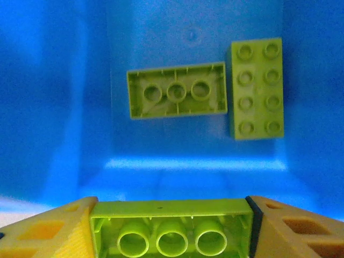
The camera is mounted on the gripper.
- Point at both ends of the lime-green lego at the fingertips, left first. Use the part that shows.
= x=88, y=228 and x=255, y=229
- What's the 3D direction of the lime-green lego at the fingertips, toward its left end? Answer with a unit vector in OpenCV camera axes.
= (-1.00, -0.01, -0.02)
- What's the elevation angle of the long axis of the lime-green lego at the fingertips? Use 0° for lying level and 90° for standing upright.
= 6°
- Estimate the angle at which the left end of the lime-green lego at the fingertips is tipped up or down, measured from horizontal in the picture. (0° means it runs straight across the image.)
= 0°
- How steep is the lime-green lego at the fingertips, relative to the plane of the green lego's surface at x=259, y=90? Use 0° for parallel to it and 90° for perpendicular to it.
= 5°
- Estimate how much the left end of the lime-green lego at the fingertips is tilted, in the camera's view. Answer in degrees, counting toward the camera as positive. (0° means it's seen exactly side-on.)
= 1
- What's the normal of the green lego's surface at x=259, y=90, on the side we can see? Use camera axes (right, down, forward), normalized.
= (-0.08, 0.08, -0.99)
